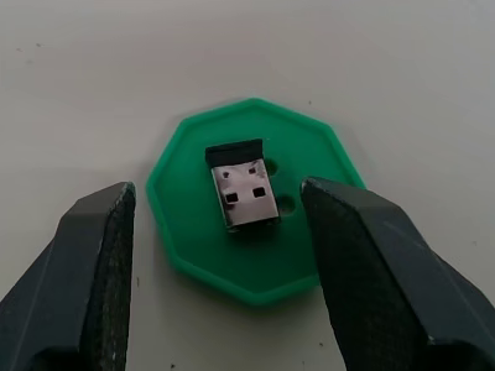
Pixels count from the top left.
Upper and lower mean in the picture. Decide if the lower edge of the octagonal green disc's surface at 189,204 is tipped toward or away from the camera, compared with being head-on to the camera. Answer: Toward the camera
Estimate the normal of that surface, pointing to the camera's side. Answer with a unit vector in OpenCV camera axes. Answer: x=0.06, y=-0.46, z=-0.88
